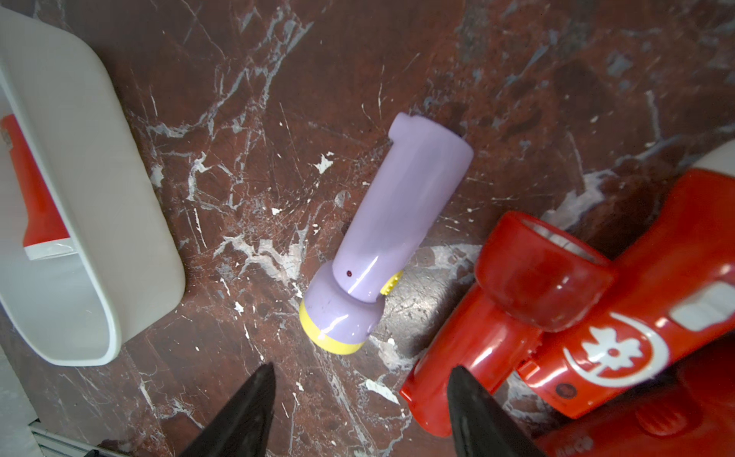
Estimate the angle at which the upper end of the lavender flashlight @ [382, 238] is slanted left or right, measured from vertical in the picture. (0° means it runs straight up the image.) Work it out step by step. Ends: upper [444, 127]; lower [320, 347]
Result: right by 29°
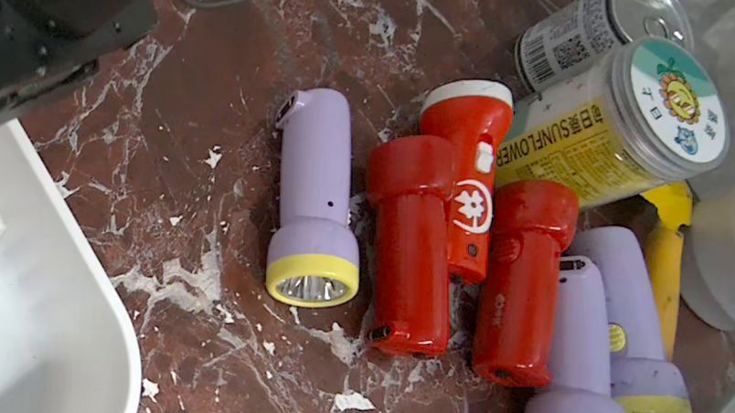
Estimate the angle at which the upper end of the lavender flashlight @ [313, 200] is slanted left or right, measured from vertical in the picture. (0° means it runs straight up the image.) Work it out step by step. Ends: upper [319, 88]; lower [308, 307]
Result: right by 3°
